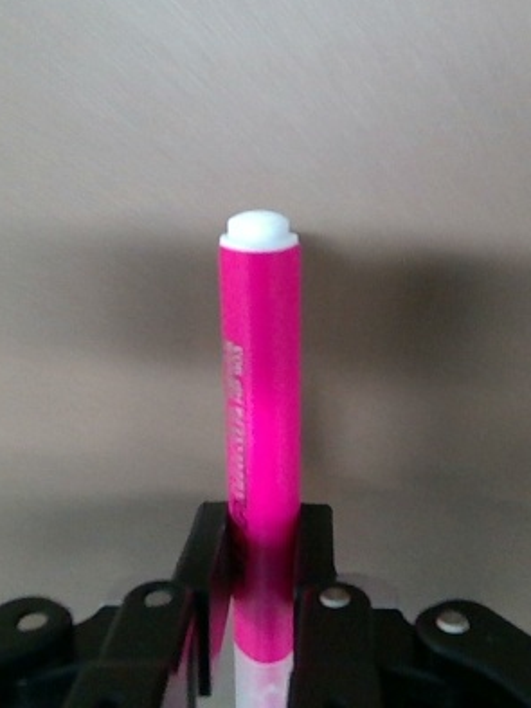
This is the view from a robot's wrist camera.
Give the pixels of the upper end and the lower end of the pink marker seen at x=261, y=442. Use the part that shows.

x=258, y=211 and x=266, y=707

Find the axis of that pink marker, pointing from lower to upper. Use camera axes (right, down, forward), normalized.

x=-0.01, y=-0.93, z=-0.37

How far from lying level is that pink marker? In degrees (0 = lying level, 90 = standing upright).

3°.

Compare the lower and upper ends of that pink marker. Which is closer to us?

Upper.

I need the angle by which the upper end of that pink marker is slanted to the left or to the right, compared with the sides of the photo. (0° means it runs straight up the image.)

1° left.

